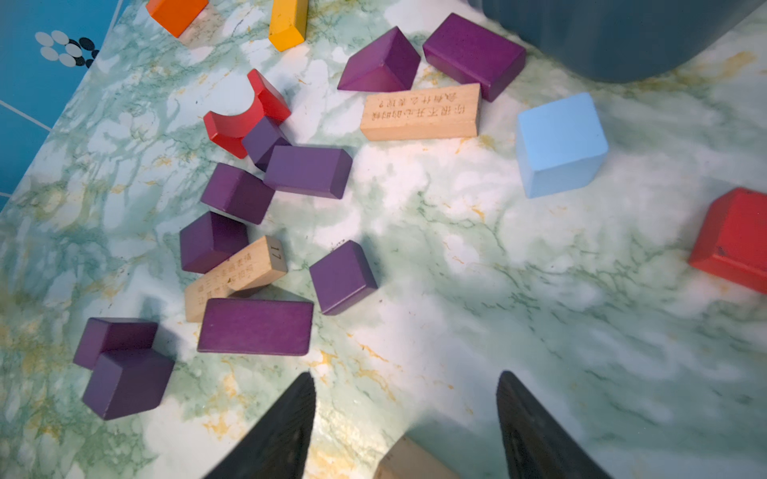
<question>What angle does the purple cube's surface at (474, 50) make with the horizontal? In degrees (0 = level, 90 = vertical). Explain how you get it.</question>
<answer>Normal (right, down, forward): [-0.37, -0.27, -0.89]
Up: [-0.37, -0.26, -0.89]
Result: 1 deg</answer>
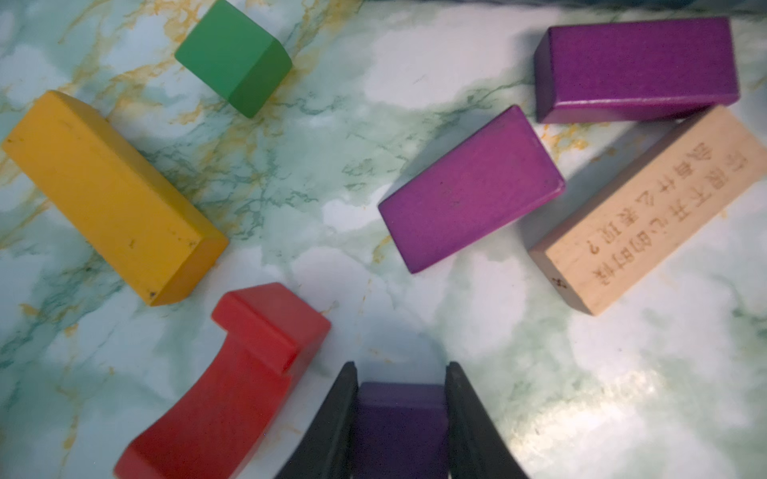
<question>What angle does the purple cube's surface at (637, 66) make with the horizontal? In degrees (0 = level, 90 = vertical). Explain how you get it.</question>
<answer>Normal (right, down, forward): [-0.14, -0.04, -0.99]
Up: [-0.11, -0.05, -0.99]
Result: 1 deg</answer>
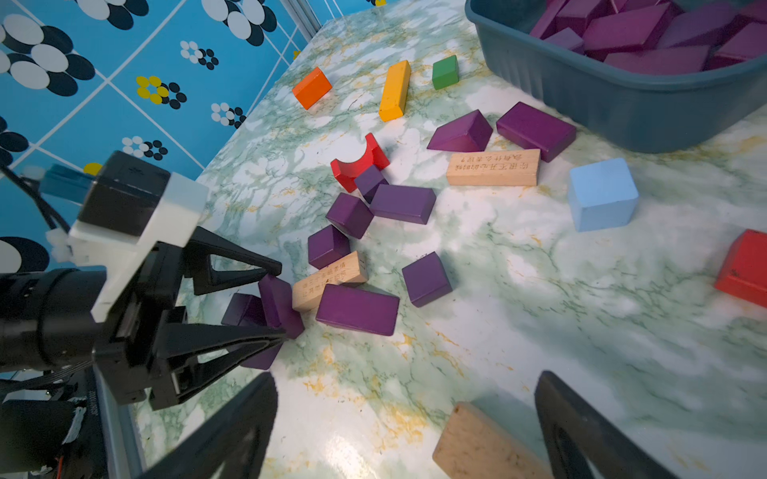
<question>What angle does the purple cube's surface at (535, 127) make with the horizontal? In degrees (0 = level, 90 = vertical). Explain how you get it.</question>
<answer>Normal (right, down, forward): [-0.41, -0.47, -0.78]
Up: [-0.45, -0.43, -0.78]
Result: 3 deg</answer>
